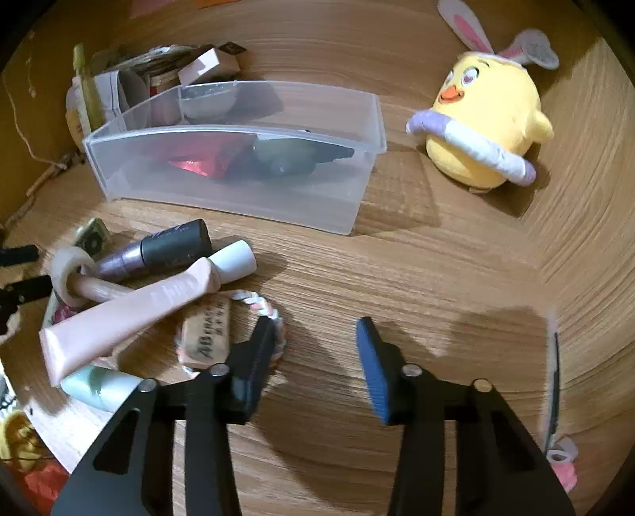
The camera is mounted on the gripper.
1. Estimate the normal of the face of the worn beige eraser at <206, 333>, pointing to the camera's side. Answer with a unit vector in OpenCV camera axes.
x=0.35, y=-0.69, z=-0.64
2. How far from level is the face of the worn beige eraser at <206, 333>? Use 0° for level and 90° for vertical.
17 degrees.
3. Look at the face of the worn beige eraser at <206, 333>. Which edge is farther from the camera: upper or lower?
The upper edge.
